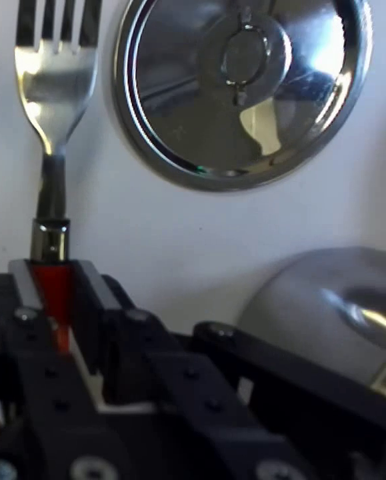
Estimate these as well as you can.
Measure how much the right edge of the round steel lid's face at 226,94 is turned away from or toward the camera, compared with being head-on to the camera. away by 29°
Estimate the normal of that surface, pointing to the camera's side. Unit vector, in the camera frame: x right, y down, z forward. [0.45, 0.22, -0.87]
